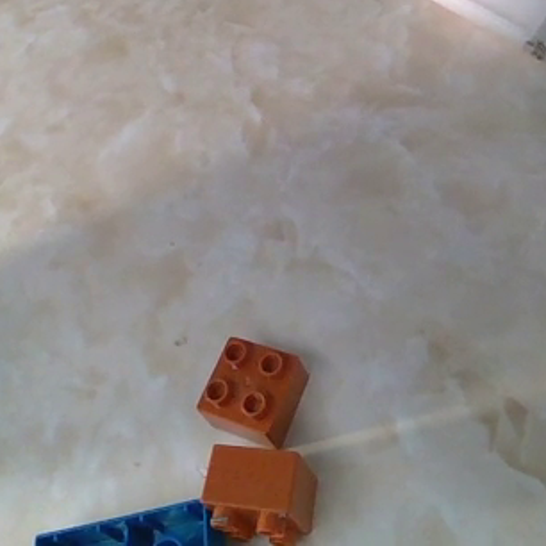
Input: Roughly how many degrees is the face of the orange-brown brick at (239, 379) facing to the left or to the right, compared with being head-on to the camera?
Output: 19° to the left
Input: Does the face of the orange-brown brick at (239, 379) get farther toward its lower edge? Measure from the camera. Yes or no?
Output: no
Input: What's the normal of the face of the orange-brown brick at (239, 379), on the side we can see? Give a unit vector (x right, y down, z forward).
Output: (-0.26, -0.49, -0.83)
